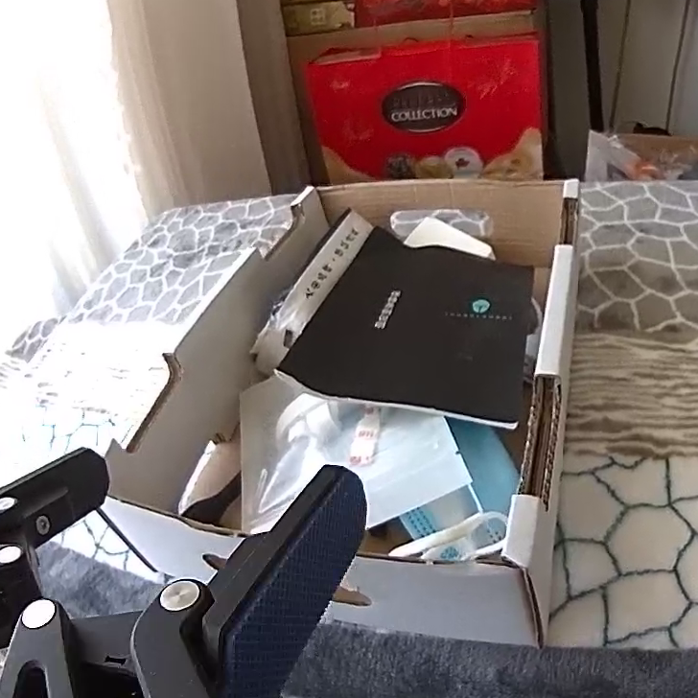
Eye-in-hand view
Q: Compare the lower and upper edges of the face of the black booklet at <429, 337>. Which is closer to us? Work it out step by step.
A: Normal (right, down, forward): (-0.14, -0.80, -0.58)
Result: the lower edge
